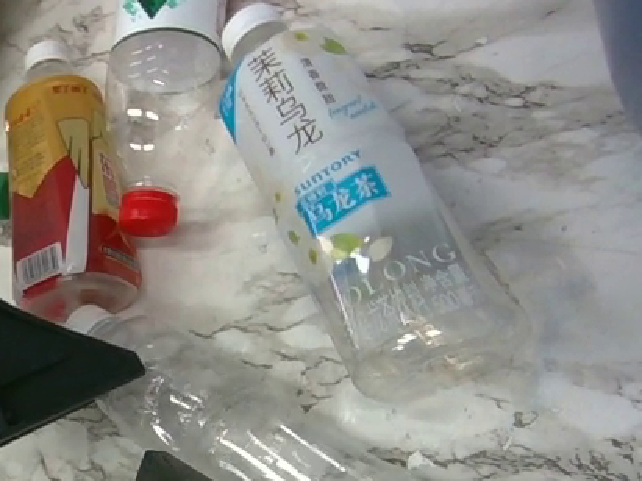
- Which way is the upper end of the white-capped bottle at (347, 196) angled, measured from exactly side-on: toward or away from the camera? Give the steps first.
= Ends: upper (244, 7); lower (450, 387)
Axis, lower to upper (right, down, forward): [-0.40, -0.81, 0.42]
Result: Away.
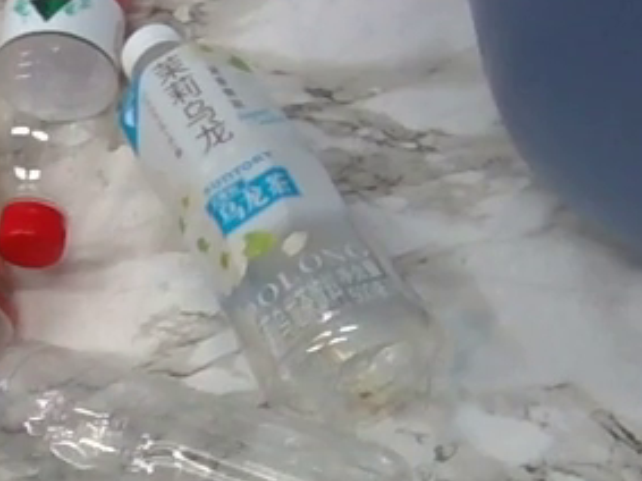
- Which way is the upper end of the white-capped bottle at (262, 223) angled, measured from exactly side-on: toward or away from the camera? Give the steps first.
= Ends: upper (137, 31); lower (386, 414)
Axis, lower to upper (right, down, forward): [-0.47, -0.70, 0.54]
Result: Away.
